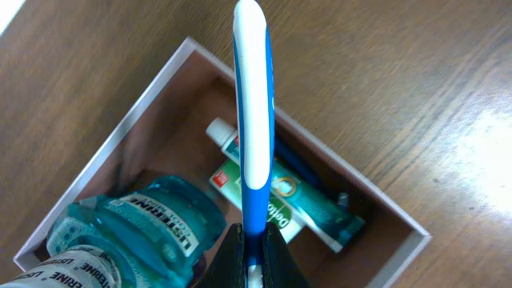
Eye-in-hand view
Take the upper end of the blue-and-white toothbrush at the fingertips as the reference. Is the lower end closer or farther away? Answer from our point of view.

Farther away.

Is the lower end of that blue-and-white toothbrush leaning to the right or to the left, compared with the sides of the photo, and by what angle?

0 degrees.

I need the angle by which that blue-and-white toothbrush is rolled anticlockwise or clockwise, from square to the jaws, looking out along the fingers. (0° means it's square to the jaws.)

Anticlockwise by 1 degree.

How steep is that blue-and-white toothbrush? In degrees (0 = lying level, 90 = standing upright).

23 degrees.

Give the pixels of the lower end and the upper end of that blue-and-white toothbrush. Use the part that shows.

256,287 and 254,0

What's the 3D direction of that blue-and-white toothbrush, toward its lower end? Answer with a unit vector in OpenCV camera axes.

x=0.00, y=0.93, z=0.37

